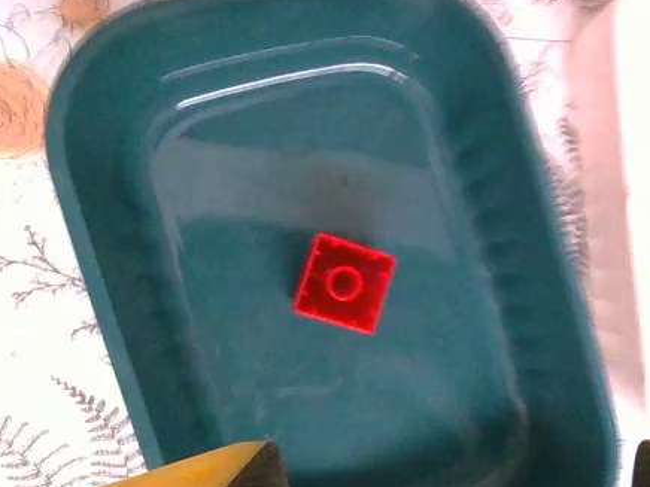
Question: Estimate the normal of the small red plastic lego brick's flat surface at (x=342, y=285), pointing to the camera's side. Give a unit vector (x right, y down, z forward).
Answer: (-0.01, -0.07, -1.00)

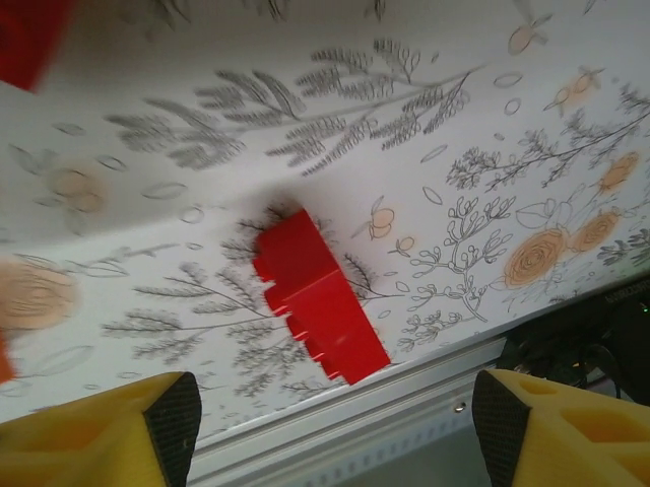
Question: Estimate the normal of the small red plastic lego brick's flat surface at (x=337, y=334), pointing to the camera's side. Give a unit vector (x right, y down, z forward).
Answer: (0.31, 0.58, -0.75)

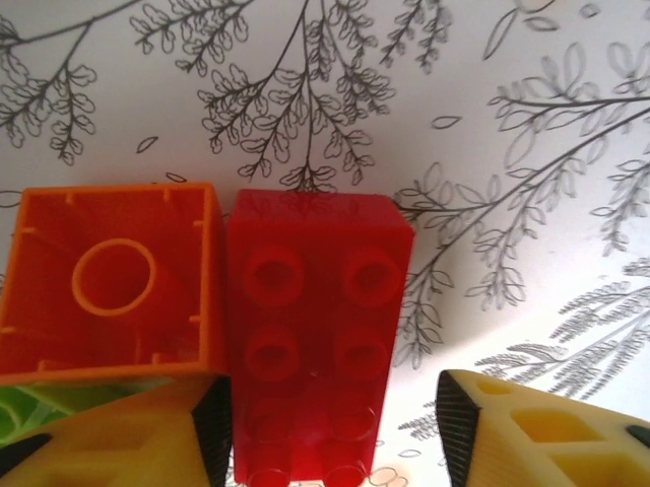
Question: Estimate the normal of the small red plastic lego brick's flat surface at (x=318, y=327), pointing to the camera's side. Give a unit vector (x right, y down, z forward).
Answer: (0.11, 0.38, -0.92)

